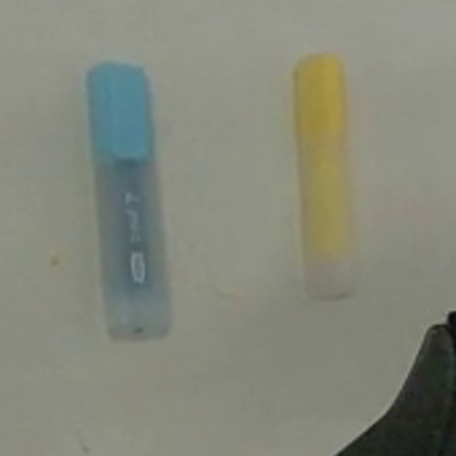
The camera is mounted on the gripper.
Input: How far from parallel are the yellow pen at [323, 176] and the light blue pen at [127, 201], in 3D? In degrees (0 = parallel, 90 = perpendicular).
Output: 3°
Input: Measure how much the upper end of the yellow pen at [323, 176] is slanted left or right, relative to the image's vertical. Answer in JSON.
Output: {"direction": "left", "degrees": 3}
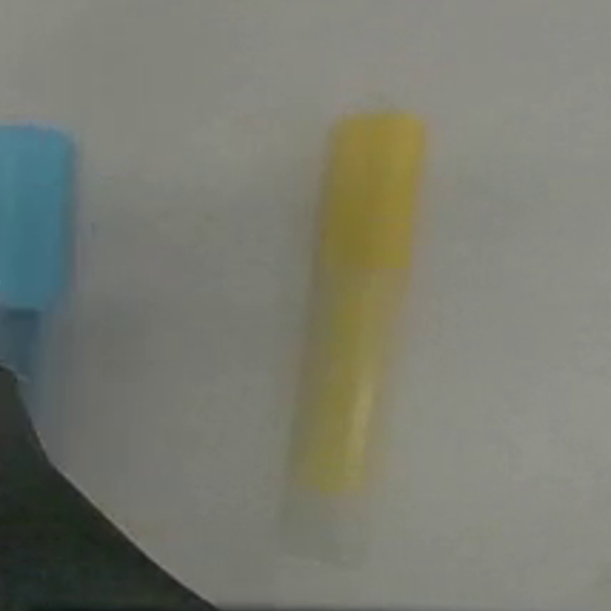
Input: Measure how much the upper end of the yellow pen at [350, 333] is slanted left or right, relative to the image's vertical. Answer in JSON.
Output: {"direction": "right", "degrees": 8}
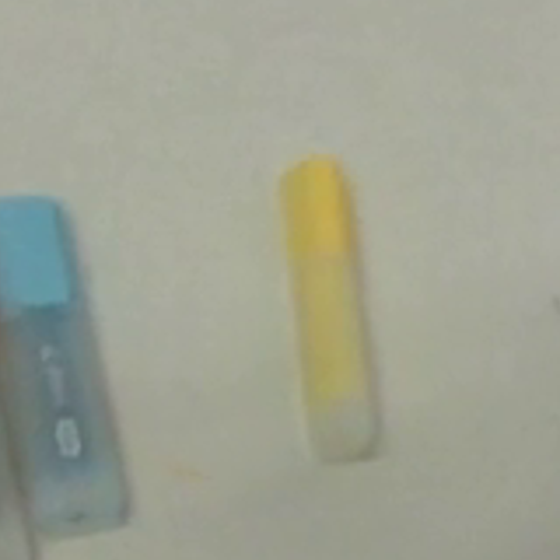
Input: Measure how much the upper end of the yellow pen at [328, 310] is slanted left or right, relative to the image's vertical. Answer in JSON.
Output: {"direction": "left", "degrees": 7}
